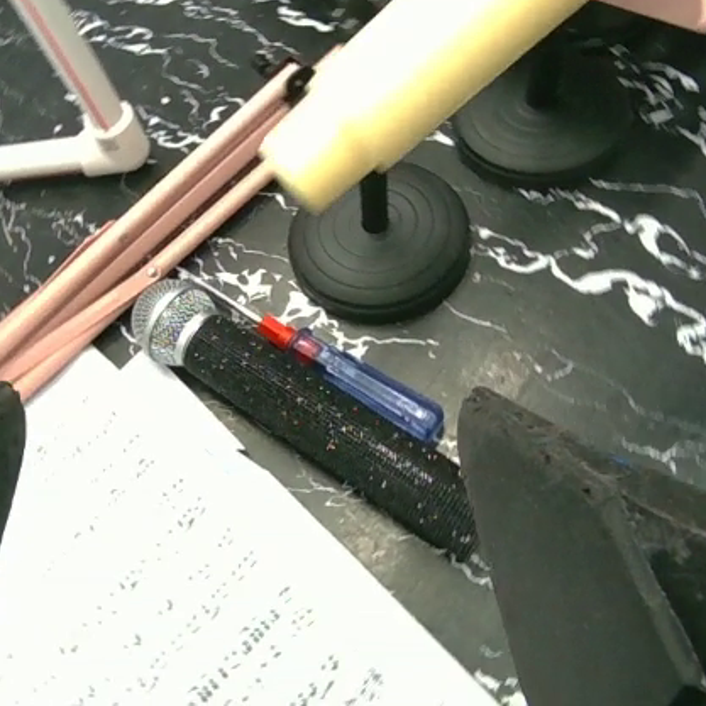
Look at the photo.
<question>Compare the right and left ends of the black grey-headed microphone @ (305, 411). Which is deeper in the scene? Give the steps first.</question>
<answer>Ends: left (140, 296); right (483, 535)
Axis, right to left (right, down, forward): x=-0.81, y=-0.51, z=0.29
Result: Left.</answer>
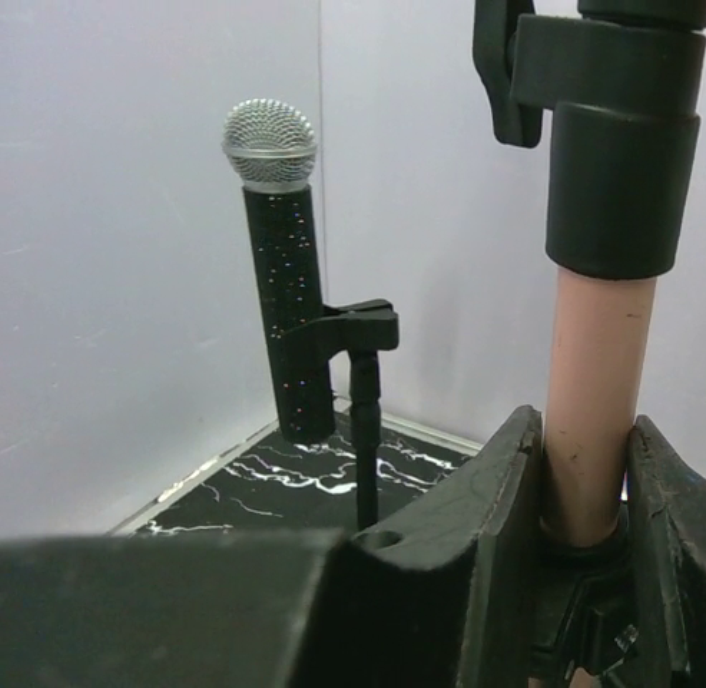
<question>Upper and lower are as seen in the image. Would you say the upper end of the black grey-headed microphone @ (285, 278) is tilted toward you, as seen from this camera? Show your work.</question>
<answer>Ends: upper (265, 99); lower (304, 444)
Axis, lower to upper (right, down, forward): x=-0.06, y=-0.90, z=-0.43
Result: Yes.</answer>
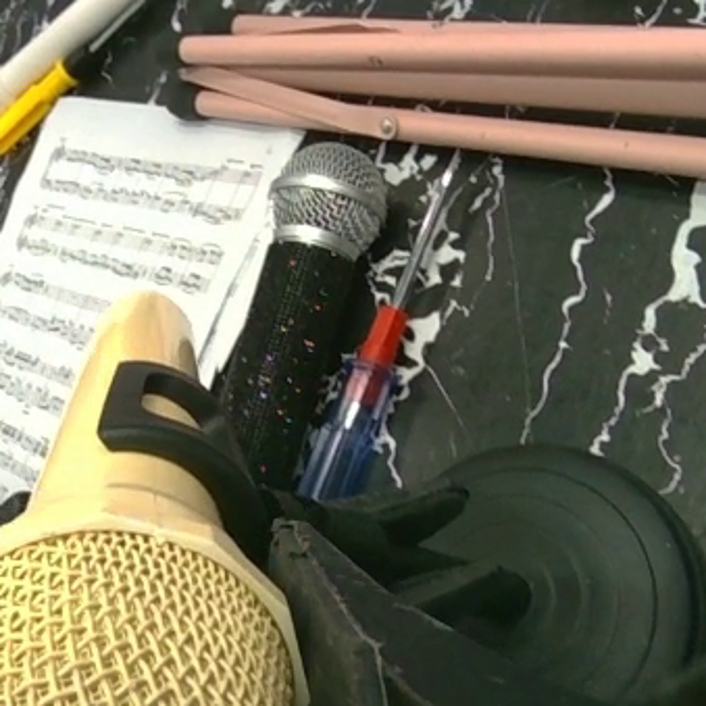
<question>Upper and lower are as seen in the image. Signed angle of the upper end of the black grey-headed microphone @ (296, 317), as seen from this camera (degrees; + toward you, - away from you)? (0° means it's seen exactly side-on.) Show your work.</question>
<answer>Ends: upper (341, 144); lower (252, 481)
Axis, lower to upper (right, down, forward): x=0.24, y=-0.96, z=0.17
Result: -12</answer>
